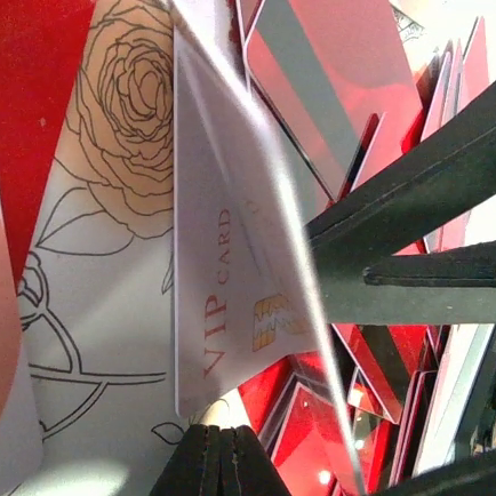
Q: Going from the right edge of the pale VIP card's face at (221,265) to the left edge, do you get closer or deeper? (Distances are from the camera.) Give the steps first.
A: Normal (right, down, forward): x=0.81, y=0.15, z=-0.57
Result: Closer.
